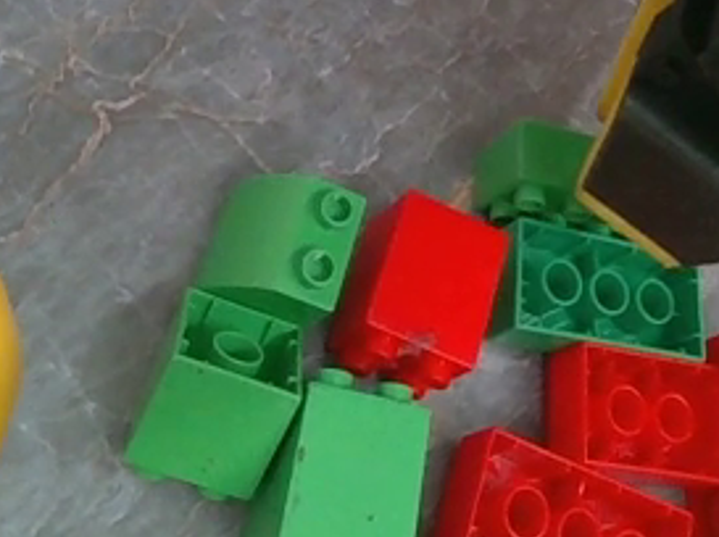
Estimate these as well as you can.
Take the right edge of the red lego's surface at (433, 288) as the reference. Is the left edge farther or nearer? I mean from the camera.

Nearer.

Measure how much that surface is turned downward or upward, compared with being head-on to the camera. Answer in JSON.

{"direction": "up", "degrees": 15}

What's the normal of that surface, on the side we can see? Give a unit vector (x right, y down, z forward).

x=0.34, y=-0.25, z=-0.91

